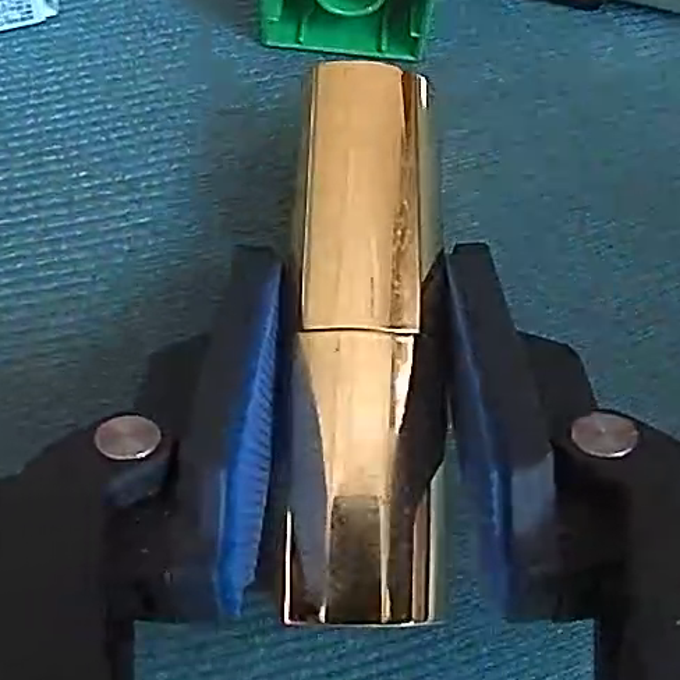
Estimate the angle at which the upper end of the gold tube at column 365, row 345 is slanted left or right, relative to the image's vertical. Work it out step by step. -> Ends: upper column 373, row 62; lower column 356, row 626
Result: 2° right
